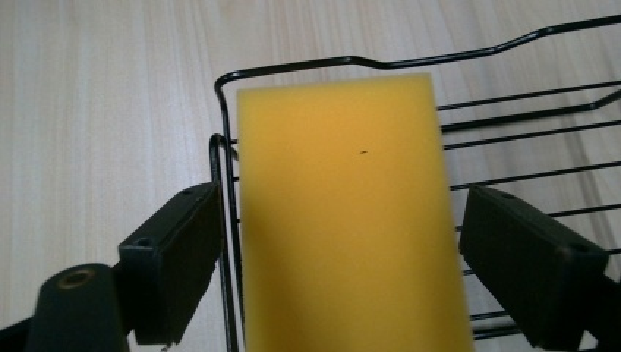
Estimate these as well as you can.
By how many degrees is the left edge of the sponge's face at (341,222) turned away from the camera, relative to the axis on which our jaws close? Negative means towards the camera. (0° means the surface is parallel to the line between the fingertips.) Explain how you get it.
Normal (right, down, forward): (-0.04, -0.19, -0.98)
Line between the fingertips: (1.00, 0.01, 0.01)
Result: 3
